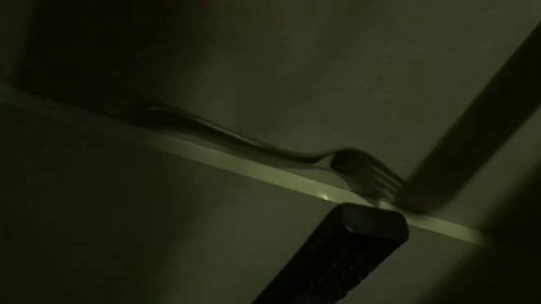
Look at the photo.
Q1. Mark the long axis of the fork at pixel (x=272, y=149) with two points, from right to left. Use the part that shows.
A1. (x=405, y=185) and (x=140, y=112)

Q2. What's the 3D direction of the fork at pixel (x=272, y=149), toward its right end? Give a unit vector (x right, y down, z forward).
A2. (0.87, 0.24, 0.44)

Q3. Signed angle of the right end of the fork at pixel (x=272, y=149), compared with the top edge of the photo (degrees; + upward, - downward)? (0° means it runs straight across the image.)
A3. -15

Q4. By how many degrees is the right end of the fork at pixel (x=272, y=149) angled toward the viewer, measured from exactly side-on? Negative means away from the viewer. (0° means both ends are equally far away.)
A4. -27

